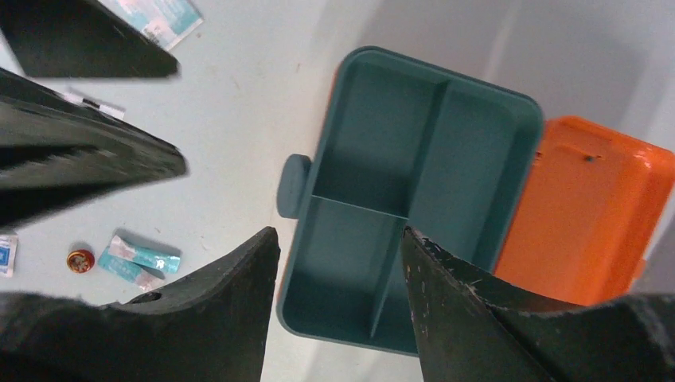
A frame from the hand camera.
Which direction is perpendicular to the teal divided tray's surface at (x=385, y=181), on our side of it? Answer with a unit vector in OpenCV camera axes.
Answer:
[0.11, 0.18, -0.98]
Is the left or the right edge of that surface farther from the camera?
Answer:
The right edge.
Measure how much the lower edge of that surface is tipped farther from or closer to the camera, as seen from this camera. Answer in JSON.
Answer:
{"direction": "farther", "degrees": 9}
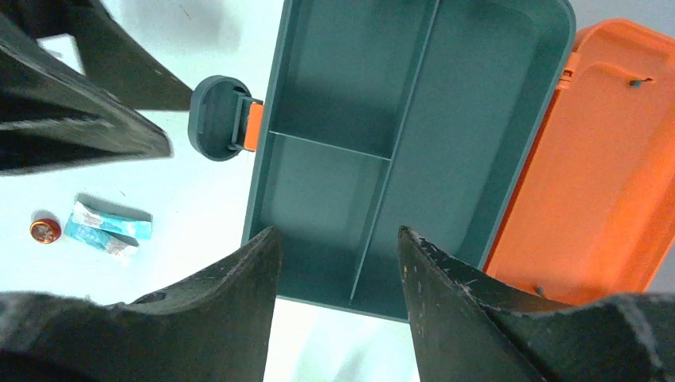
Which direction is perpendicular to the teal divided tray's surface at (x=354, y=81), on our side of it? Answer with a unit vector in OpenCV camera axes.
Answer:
[0.08, 0.29, -0.95]
